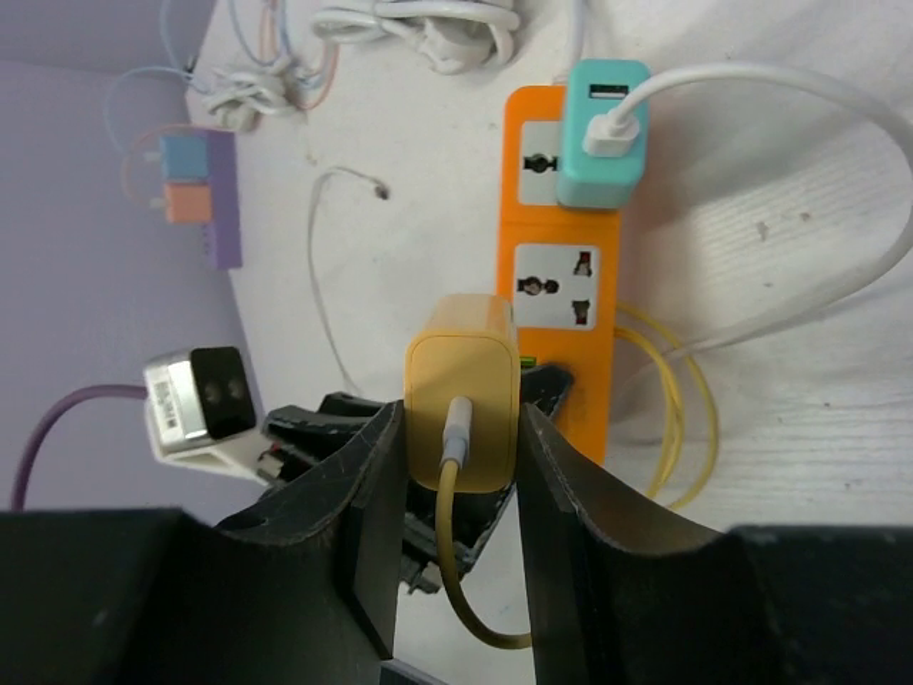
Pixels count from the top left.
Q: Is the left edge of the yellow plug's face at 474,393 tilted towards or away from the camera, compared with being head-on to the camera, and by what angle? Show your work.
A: Normal (right, down, forward): x=-0.10, y=0.23, z=-0.97
Result: 4 deg away from the camera.
